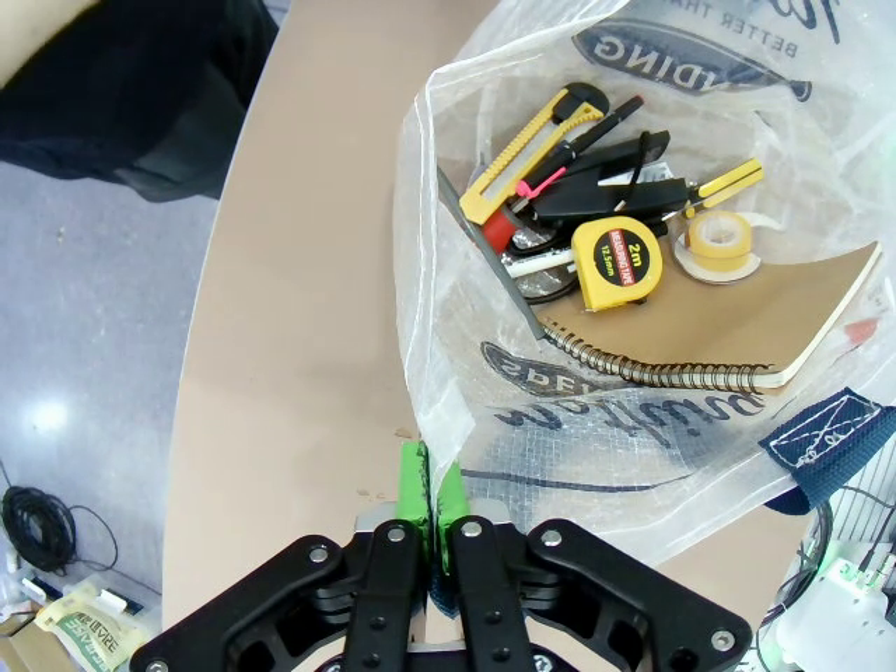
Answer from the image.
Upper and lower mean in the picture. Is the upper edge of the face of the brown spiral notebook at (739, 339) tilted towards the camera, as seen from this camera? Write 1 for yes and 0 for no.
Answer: 0
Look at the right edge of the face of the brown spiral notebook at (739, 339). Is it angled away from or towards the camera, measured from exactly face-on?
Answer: towards the camera
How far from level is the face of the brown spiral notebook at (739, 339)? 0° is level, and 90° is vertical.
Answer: 85 degrees
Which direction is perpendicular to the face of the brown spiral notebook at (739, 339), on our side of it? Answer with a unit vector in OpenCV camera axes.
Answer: x=-0.48, y=-0.86, z=-0.16
